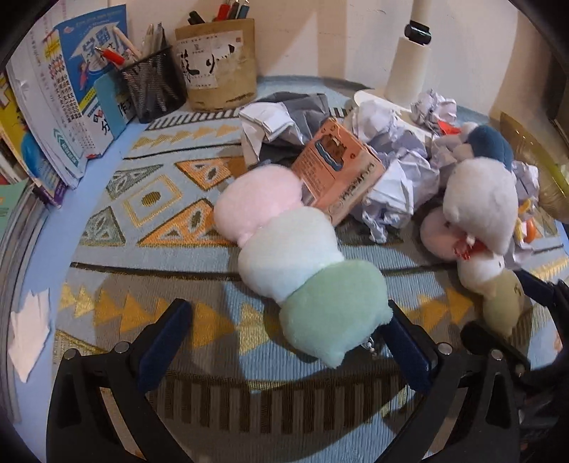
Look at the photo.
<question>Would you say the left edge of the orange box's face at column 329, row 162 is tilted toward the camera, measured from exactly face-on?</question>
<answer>No</answer>
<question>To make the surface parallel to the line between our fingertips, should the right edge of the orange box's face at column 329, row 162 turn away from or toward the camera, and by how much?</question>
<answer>Turn it 48° away from the camera</answer>
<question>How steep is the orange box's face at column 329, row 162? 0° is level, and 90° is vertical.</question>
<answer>53°</answer>
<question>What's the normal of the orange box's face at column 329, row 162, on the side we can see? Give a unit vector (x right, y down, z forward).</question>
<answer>(-0.72, -0.06, -0.69)</answer>
